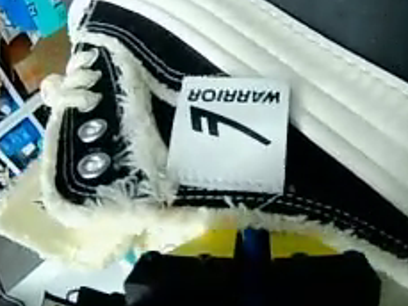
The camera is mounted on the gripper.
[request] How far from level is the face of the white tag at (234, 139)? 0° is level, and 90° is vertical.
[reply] 81°
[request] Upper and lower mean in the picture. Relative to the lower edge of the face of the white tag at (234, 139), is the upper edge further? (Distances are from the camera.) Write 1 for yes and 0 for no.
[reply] 1
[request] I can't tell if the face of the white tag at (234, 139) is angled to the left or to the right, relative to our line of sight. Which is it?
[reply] left
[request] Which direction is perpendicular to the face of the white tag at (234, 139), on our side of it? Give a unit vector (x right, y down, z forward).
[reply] x=-0.22, y=-0.35, z=-0.91
